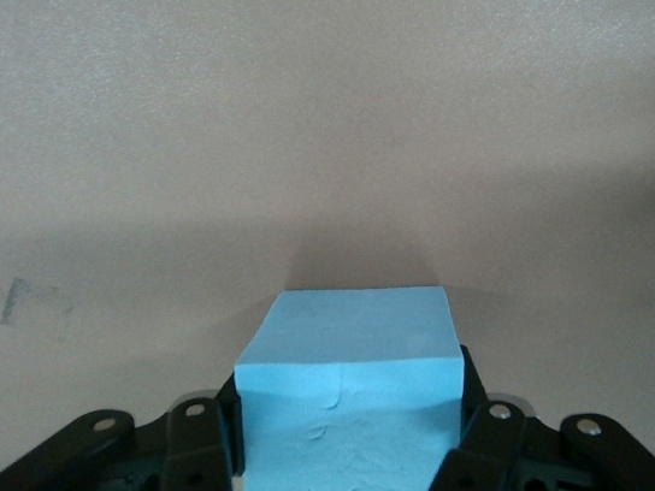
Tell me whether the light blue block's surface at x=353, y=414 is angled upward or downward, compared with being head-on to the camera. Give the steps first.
Normal (right, down, forward): (-0.12, 0.15, -0.98)
Result: downward
